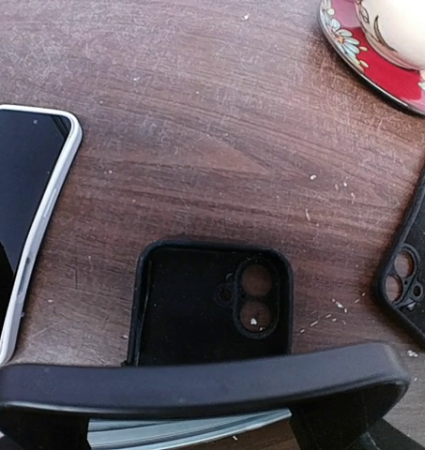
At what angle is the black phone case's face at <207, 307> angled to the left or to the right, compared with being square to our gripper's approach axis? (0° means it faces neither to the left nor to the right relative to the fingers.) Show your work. Normal (right, down, forward): [0.10, -0.30, -0.95]
Fingers: [-0.04, -0.41, 0.91]
Result: right by 6°
